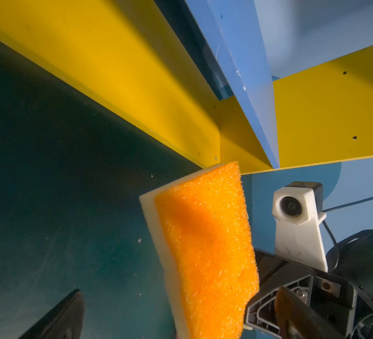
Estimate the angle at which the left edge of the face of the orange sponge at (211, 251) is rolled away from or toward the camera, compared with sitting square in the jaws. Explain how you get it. Normal (right, down, forward): (0.64, -0.10, -0.76)
Line between the fingertips: (1.00, 0.00, 0.05)
Result: 37 degrees toward
